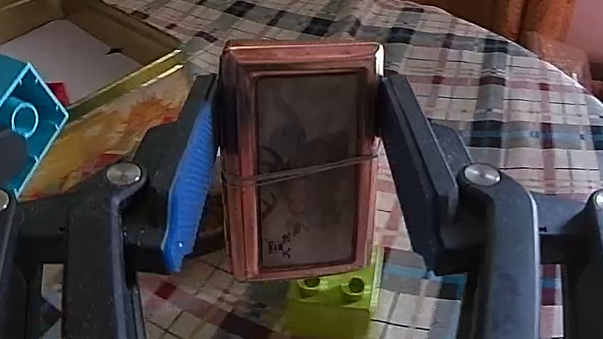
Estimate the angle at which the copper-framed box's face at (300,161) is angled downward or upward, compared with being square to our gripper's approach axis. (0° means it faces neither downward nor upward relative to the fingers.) 15 degrees upward
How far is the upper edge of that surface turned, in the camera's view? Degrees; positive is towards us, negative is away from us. 24
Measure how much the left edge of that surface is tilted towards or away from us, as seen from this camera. 7 degrees towards us
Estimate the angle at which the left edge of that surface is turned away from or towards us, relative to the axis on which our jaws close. 6 degrees towards us
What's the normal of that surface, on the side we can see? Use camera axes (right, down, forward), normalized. (0.12, 0.42, -0.90)
